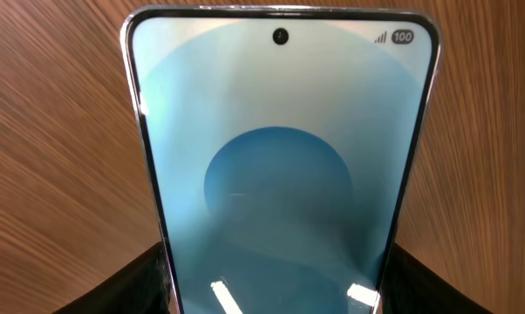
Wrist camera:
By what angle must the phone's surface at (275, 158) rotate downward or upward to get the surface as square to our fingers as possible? Turn it downward by 2°
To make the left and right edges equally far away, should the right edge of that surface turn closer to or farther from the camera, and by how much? Turn it farther from the camera by 3°
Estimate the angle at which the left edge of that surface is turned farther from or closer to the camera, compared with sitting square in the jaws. Farther from the camera by 2°
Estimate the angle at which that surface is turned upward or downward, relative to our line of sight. Downward by 24°
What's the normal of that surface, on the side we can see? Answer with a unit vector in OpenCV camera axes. x=-0.09, y=0.40, z=-0.91
